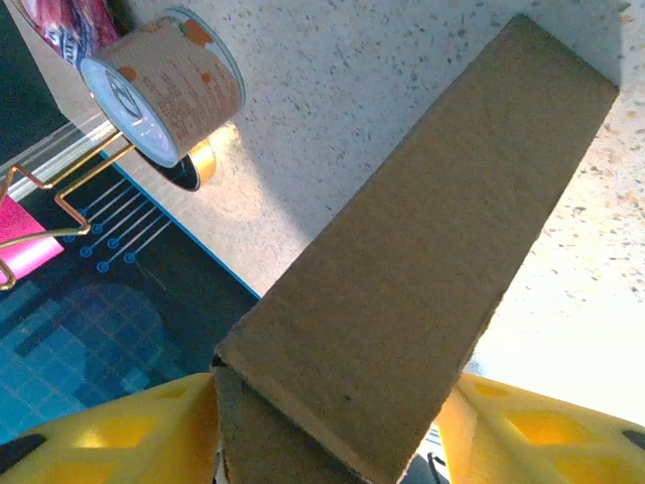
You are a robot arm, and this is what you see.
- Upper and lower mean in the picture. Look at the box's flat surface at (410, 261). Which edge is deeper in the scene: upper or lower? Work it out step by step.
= Normal (right, down, forward): x=0.22, y=-0.38, z=-0.90
Result: The upper edge
